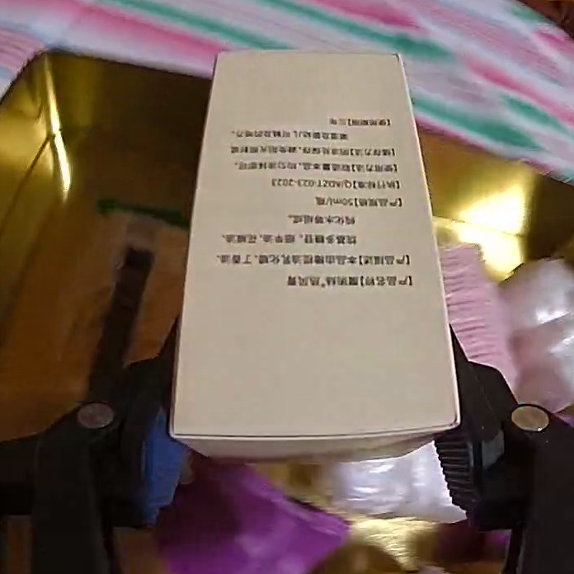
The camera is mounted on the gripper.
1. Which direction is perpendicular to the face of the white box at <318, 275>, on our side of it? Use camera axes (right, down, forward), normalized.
(-0.03, -0.41, -0.91)
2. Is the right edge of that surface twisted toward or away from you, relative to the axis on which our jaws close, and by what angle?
Toward by 1°
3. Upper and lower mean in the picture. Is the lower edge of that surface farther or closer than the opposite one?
Closer
